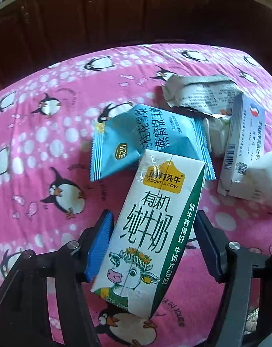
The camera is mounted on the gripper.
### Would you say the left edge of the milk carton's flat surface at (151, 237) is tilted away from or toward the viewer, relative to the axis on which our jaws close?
away from the viewer

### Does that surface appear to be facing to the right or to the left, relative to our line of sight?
to the left

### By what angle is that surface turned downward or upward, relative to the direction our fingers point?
upward by 38°

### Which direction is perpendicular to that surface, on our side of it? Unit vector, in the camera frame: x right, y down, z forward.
[-0.25, -0.38, -0.89]

